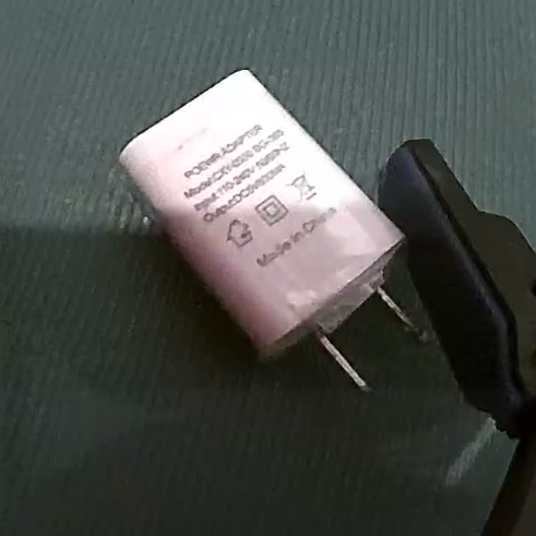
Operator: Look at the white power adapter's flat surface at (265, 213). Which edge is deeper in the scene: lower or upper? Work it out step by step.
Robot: Normal (right, down, forward): (0.00, -0.18, -0.98)
Result: The upper edge
